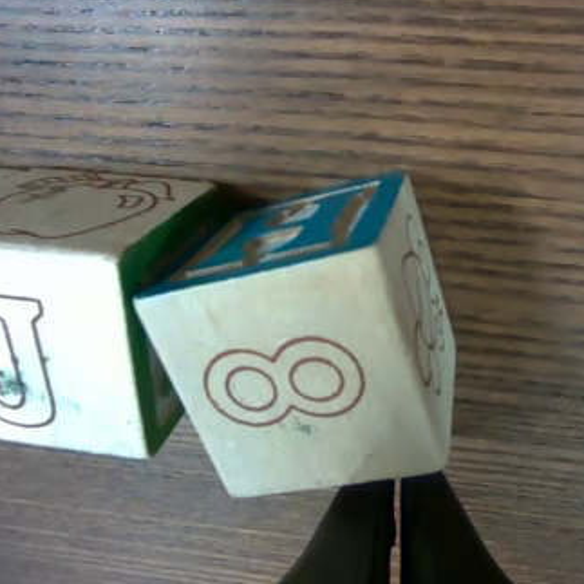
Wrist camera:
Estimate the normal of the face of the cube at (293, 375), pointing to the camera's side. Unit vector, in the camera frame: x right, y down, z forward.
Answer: (-0.21, 0.44, -0.87)
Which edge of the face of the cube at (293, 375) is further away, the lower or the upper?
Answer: lower
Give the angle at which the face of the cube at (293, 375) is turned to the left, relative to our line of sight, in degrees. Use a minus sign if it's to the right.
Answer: 14
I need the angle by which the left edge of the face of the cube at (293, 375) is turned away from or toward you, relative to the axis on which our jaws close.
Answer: away by 3 degrees
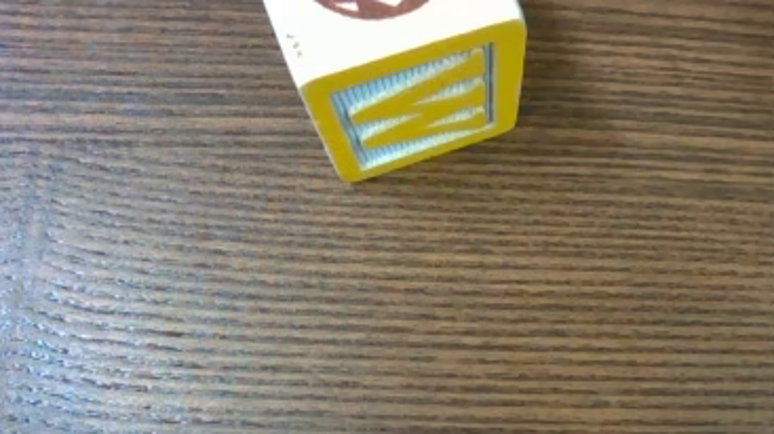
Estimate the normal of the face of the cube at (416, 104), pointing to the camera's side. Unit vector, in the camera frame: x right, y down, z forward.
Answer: (0.30, 0.88, -0.37)
